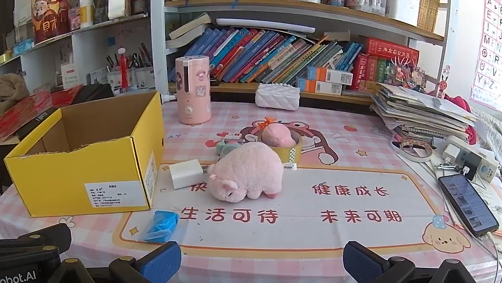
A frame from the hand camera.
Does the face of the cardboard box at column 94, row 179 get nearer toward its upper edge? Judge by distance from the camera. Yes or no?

yes

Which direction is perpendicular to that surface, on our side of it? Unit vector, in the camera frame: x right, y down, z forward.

(0.18, 0.43, -0.88)

